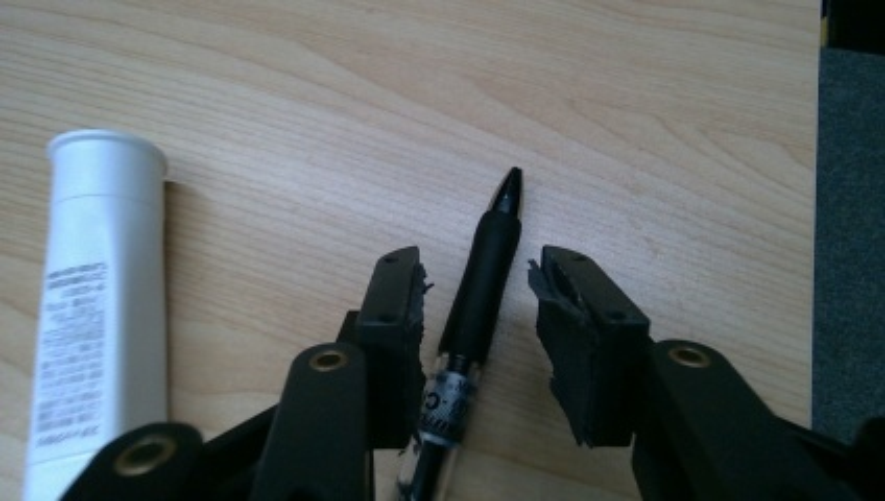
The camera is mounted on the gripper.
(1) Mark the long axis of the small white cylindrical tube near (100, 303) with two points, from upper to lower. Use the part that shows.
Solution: (110, 131) and (88, 491)
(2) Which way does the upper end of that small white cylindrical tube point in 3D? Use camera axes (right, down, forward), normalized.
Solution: [-0.18, -0.93, 0.31]
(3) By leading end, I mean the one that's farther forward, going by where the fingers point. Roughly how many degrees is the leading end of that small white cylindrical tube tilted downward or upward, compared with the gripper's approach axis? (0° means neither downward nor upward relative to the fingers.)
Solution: 53° up.
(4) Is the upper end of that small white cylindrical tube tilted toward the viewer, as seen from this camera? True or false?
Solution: False.
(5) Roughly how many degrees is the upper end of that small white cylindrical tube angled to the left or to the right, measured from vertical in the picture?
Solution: 3° right.
